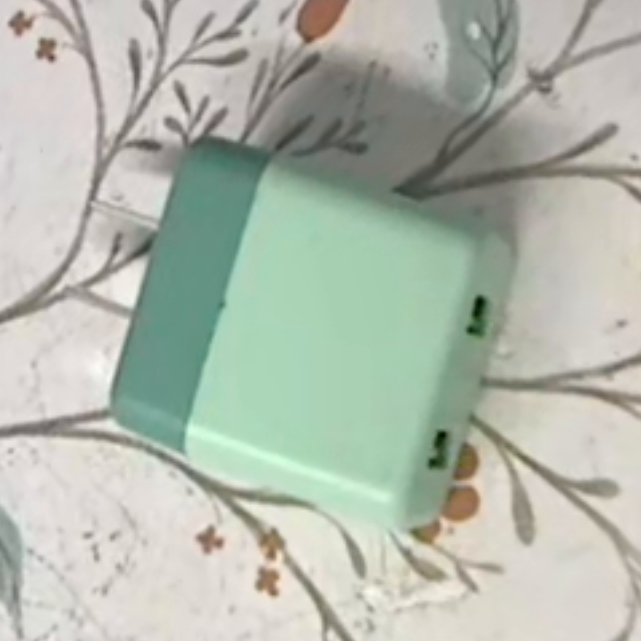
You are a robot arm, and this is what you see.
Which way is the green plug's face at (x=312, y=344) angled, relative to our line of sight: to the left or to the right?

to the left

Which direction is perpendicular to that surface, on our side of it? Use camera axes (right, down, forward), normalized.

(-0.27, -0.05, -0.96)

